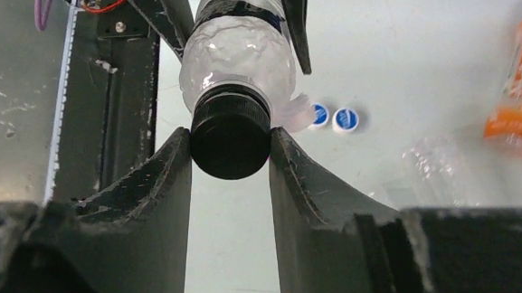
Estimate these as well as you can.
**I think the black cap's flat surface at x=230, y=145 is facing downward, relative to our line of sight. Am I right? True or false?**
True

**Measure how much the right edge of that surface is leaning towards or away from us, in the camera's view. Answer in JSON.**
{"direction": "away", "degrees": 4}

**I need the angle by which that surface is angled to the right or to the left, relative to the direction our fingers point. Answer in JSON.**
{"direction": "right", "degrees": 4}

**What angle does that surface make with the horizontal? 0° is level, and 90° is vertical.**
42°

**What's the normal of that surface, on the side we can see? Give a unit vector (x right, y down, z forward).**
[0.12, 0.51, -0.85]

